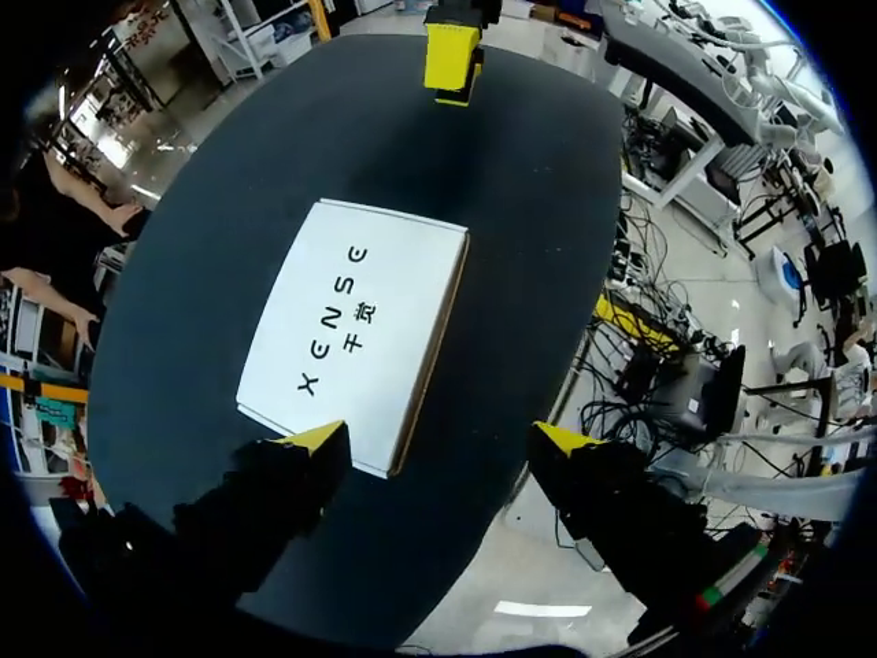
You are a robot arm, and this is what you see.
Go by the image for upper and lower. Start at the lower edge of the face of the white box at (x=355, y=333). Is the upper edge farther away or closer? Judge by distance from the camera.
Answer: Farther away
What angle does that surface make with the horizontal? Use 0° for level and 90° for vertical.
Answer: 0 degrees
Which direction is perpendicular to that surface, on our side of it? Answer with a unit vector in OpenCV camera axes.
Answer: [-0.02, -0.19, -0.98]
